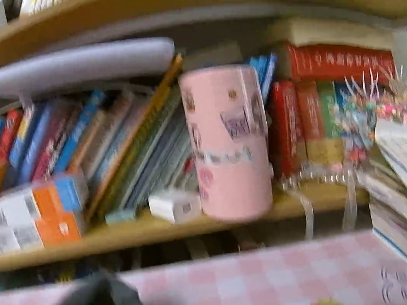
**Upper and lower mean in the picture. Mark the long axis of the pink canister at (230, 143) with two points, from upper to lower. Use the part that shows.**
(217, 66) and (238, 221)

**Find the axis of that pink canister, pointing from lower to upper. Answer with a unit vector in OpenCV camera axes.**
(-0.14, -0.98, -0.15)

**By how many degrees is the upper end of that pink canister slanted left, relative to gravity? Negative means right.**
-1

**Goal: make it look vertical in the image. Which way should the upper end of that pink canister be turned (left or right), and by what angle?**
turn it 8° right

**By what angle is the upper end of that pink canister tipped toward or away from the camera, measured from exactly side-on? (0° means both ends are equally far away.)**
8° toward

